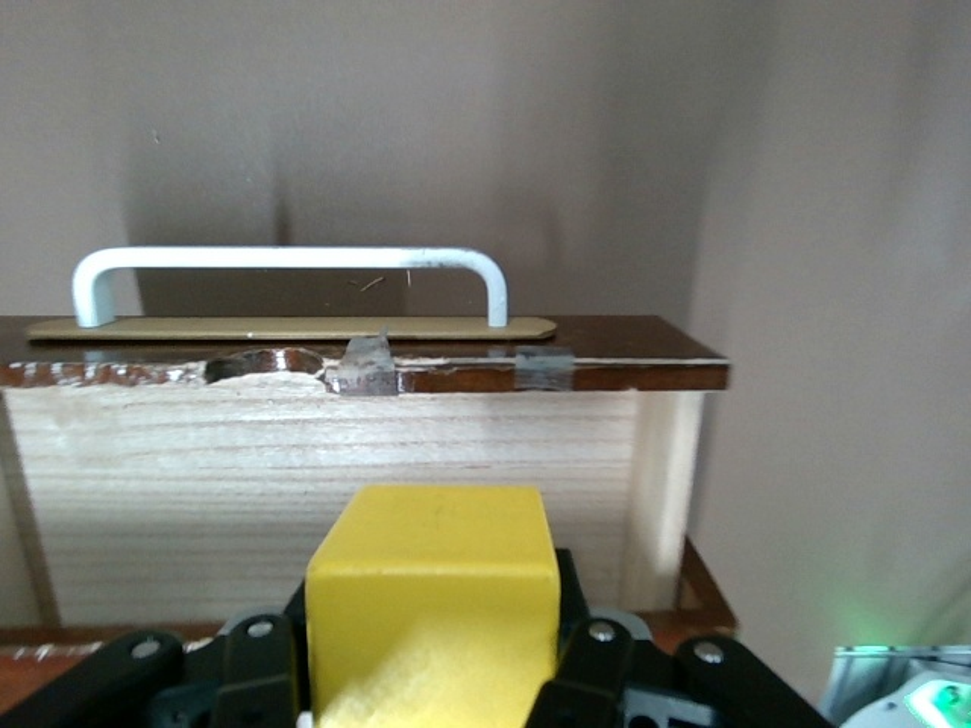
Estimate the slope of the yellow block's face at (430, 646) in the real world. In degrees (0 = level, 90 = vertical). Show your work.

Normal (right, down, forward): [0.04, 0.13, -0.99]
Up: [0.03, 0.34, -0.94]
Result: 12 degrees.

